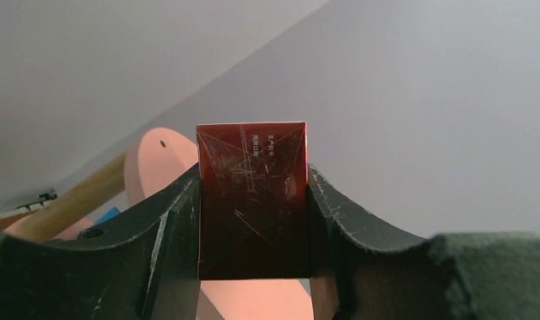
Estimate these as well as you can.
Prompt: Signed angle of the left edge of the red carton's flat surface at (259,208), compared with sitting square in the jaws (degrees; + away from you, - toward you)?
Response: 3

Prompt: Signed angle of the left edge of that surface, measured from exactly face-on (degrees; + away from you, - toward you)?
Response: 5

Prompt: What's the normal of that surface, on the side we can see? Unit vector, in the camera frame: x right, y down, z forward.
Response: [-0.06, -0.03, -1.00]

